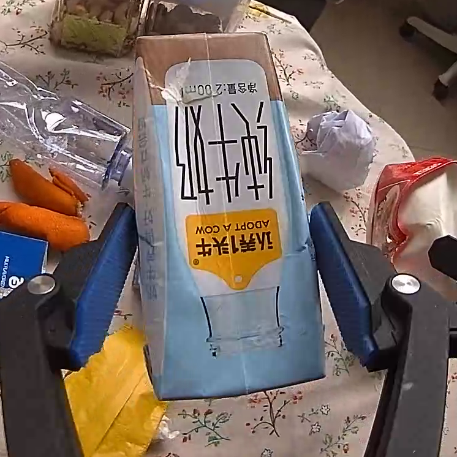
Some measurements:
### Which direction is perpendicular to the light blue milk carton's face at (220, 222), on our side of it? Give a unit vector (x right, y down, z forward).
[0.09, -0.13, -0.99]

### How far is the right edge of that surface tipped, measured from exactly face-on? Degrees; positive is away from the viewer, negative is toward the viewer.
4

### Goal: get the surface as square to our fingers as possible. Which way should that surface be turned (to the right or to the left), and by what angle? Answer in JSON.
{"turn": "left", "degrees": 5}

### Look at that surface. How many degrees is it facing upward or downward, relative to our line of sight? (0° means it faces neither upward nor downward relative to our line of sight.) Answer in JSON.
{"direction": "up", "degrees": 9}

